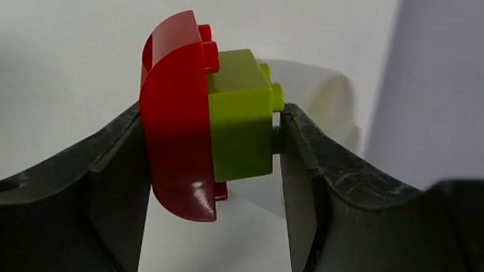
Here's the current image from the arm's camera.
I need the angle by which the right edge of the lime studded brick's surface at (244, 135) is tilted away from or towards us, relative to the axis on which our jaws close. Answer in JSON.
{"direction": "away", "degrees": 10}
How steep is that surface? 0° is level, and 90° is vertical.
42 degrees.
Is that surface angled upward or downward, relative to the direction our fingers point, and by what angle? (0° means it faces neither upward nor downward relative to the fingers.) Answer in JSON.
{"direction": "up", "degrees": 30}
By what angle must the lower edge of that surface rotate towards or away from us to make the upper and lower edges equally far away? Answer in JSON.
{"turn": "towards", "degrees": 30}
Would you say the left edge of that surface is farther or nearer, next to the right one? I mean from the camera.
Nearer.
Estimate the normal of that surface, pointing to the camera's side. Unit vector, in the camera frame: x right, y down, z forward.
[0.19, 0.50, -0.85]
